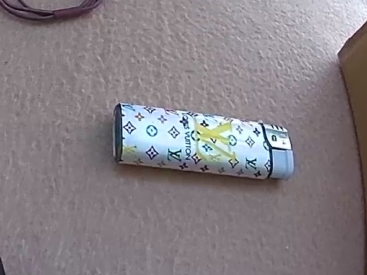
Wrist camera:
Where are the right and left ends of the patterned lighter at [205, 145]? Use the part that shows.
[294, 158] and [112, 133]
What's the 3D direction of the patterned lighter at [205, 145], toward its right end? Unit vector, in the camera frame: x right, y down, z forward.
x=0.92, y=0.10, z=0.38
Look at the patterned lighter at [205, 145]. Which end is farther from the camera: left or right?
Right
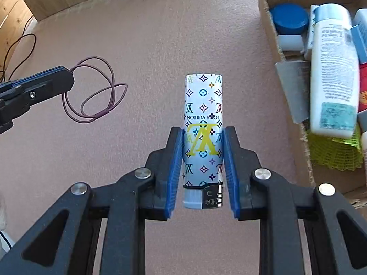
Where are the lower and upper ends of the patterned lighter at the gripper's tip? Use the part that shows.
[206, 209] and [201, 73]
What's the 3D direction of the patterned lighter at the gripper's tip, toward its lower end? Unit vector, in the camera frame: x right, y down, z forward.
x=0.02, y=1.00, z=-0.04
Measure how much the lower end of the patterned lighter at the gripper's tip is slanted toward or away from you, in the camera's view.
1 degree toward
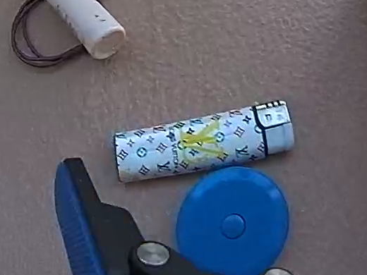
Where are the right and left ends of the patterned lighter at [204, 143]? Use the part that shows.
[292, 123] and [114, 160]
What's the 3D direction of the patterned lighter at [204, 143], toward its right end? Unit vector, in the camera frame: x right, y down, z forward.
x=0.98, y=-0.18, z=-0.04
